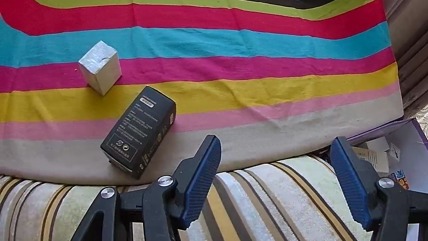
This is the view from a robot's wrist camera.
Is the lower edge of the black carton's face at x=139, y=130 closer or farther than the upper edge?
Closer
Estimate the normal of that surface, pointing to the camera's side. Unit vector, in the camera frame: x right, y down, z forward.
[0.19, -0.46, -0.87]
